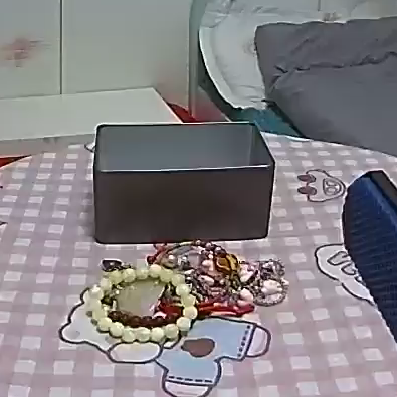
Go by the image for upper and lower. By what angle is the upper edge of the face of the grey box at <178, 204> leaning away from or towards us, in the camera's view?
29° towards

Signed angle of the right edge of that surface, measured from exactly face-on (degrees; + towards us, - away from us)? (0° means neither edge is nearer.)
-6

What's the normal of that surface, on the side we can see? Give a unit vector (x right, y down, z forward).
[0.12, 0.47, -0.87]

